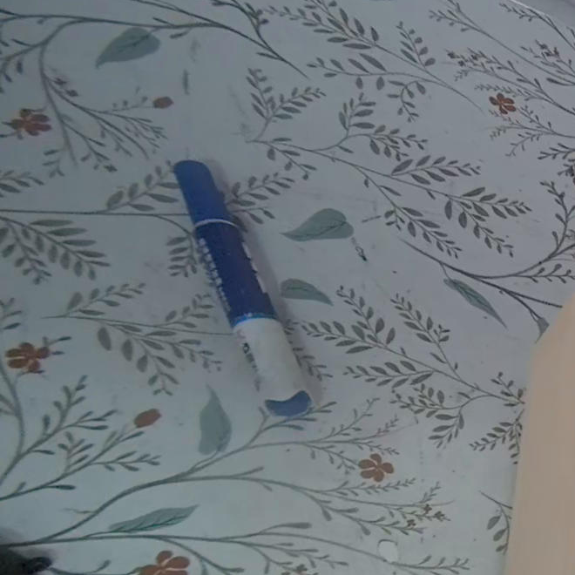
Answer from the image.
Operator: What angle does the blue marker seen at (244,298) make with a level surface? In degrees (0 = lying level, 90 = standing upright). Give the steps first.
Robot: Ends: upper (184,160); lower (295,416)
Axis, lower to upper (right, down, forward): (-0.24, -0.80, 0.55)
Up: (-0.17, -0.49, -0.85)
Result: 2 deg
